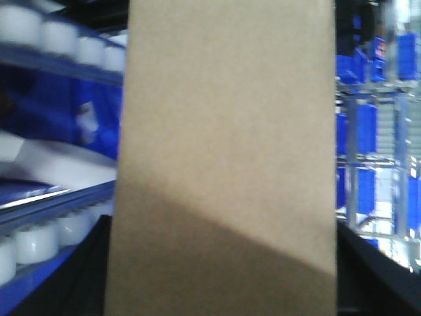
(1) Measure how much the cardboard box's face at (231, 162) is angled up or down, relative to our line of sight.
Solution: up by 5 degrees
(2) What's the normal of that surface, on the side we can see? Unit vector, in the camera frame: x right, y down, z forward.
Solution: x=-0.03, y=-0.11, z=-0.99
